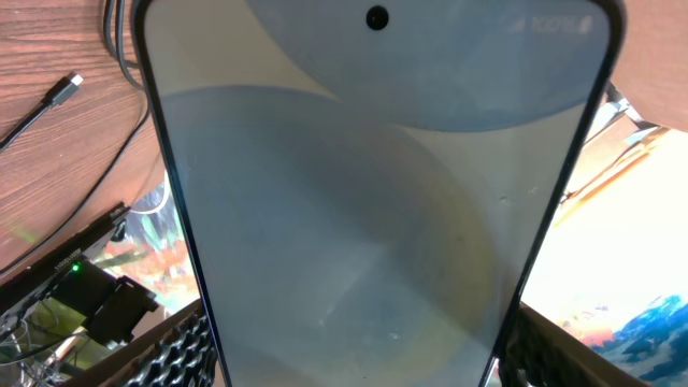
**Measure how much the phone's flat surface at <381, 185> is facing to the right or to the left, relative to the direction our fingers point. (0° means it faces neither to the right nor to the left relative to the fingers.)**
3 deg left

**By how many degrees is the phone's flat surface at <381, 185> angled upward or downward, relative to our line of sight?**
24 deg down

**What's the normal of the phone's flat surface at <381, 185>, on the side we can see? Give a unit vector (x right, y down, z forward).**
x=-0.05, y=0.42, z=-0.90

